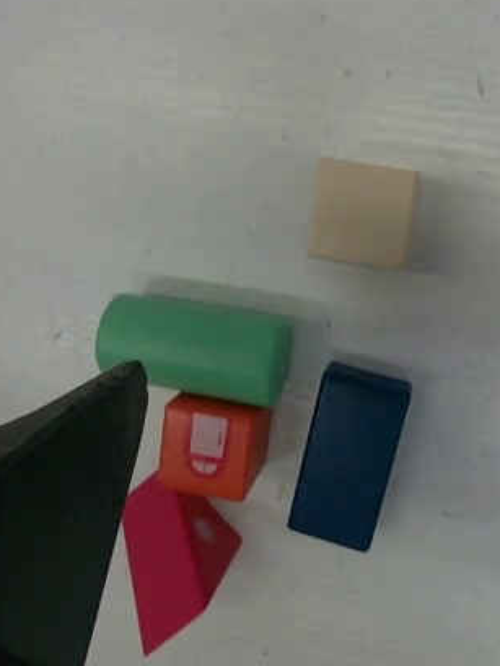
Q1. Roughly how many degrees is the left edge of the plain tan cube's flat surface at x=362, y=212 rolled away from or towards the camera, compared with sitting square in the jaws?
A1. 6 degrees away from the camera

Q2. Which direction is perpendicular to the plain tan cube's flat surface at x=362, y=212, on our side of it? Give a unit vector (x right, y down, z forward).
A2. (-0.25, 0.26, -0.93)

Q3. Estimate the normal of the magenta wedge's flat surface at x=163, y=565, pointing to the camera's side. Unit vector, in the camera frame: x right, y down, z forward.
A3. (-0.64, -0.39, -0.66)

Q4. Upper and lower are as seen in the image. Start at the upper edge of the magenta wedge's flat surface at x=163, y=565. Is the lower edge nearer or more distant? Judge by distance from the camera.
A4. Nearer

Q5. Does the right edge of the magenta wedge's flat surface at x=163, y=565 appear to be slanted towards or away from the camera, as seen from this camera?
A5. Towards the camera

